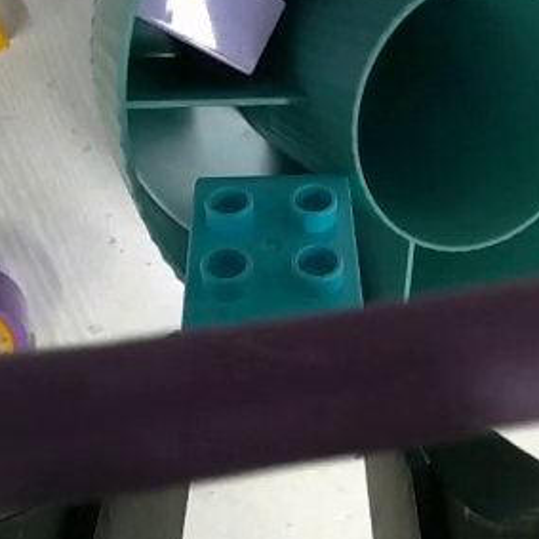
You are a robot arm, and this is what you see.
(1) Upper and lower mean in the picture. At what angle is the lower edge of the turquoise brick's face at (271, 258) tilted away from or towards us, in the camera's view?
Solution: 40° towards
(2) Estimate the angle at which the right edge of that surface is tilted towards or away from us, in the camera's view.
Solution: 1° away
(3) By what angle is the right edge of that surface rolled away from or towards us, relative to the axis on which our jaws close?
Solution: 3° away
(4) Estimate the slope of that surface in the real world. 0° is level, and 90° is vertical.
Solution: 64°
